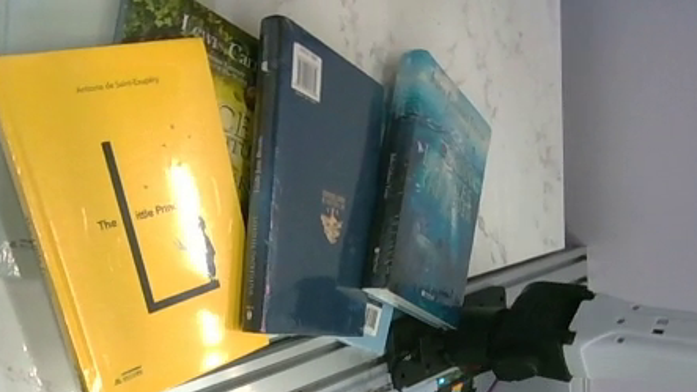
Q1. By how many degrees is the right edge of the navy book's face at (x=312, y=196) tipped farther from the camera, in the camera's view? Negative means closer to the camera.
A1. 55

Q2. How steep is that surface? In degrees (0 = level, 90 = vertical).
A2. 14 degrees

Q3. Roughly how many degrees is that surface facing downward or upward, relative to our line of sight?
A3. up by 4 degrees

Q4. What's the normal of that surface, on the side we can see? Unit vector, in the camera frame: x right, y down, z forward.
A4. x=0.85, y=-0.03, z=-0.53

